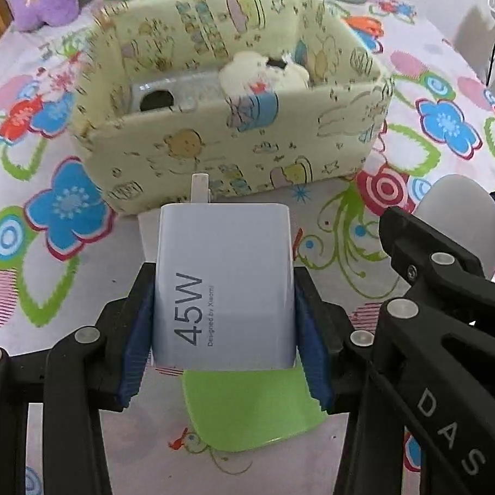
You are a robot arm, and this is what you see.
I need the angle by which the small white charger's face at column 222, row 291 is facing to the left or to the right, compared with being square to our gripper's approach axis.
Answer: To the left by 6 degrees.
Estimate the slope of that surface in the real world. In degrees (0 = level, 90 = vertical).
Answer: 6 degrees.
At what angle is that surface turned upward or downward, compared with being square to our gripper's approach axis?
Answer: Upward by 42 degrees.
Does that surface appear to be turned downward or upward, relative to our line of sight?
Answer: Upward.
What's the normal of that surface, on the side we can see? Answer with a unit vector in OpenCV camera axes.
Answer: (0.01, -0.28, -0.96)
